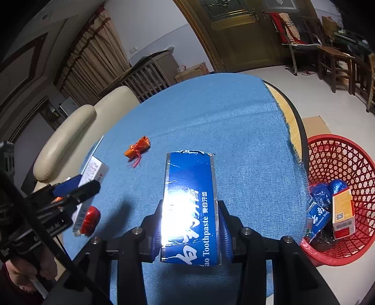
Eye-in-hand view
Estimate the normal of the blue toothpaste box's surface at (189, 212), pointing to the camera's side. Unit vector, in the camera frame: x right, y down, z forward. x=0.02, y=-0.59, z=-0.80
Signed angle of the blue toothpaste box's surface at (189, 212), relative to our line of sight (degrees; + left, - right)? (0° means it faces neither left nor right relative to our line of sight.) -1
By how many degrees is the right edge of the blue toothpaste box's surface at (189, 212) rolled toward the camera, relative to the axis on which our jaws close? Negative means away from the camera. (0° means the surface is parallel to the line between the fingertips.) -1
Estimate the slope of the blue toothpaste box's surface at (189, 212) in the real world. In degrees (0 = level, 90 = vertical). 30 degrees
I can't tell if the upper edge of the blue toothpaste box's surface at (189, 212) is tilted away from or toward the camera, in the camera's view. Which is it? away
